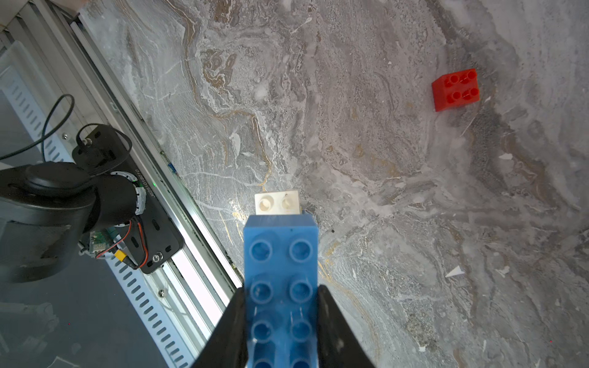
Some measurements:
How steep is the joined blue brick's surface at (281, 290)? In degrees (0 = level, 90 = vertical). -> 7 degrees
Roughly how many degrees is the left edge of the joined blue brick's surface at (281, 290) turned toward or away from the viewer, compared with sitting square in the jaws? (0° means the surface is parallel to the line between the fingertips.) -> Away by 2 degrees
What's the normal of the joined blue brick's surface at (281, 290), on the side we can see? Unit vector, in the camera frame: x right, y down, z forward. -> (0.01, -0.05, -1.00)
